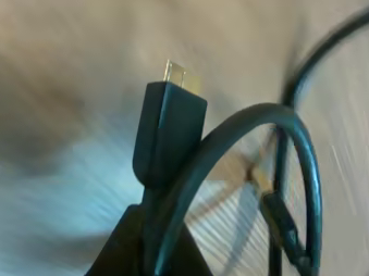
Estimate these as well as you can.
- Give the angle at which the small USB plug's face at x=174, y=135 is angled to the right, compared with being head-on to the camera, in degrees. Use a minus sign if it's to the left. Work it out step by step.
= Normal (right, down, forward): (0.70, 0.15, -0.70)
Result: 43
